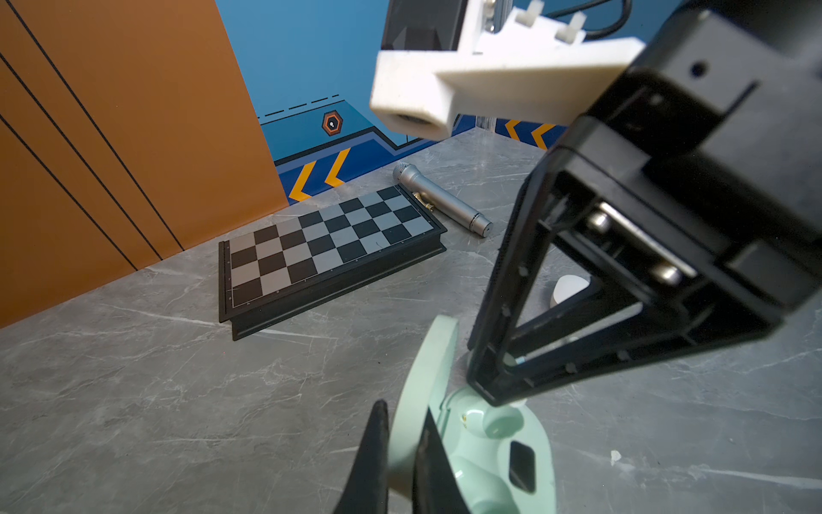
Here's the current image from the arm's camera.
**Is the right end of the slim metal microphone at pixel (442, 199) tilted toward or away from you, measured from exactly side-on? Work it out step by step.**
Ends: right (489, 232); left (395, 166)
Axis, left to right (right, down, forward): x=0.64, y=0.56, z=-0.53
Result: Toward.

